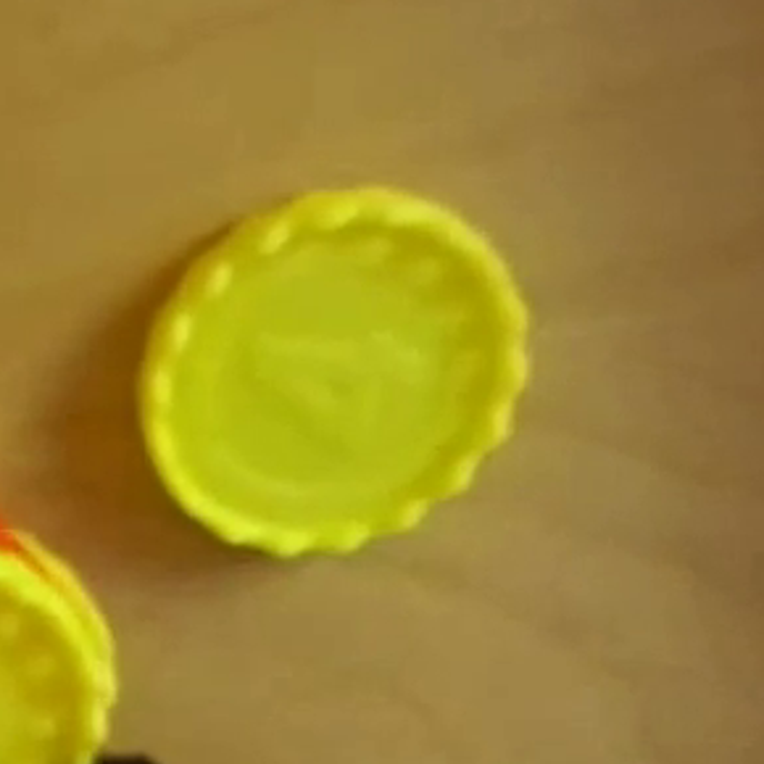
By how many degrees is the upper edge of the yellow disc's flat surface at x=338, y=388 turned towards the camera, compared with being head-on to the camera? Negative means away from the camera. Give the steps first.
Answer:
Normal (right, down, forward): (0.35, 0.40, -0.85)
Result: 25
